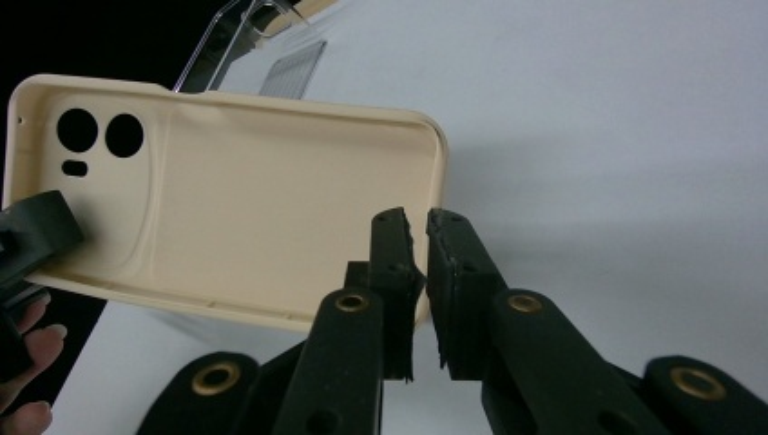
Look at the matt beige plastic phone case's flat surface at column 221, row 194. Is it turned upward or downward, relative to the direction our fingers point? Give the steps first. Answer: Normal (right, down, forward): [-0.09, 0.03, -1.00]
Fingers: [-0.01, -0.31, 0.95]
Result: up
